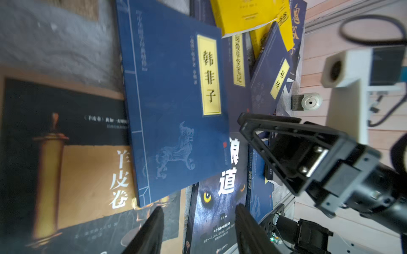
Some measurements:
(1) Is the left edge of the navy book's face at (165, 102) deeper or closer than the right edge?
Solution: closer
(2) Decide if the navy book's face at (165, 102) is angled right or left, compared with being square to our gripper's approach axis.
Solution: right
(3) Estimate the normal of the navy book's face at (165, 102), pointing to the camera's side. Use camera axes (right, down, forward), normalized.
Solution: [0.65, -0.01, -0.76]
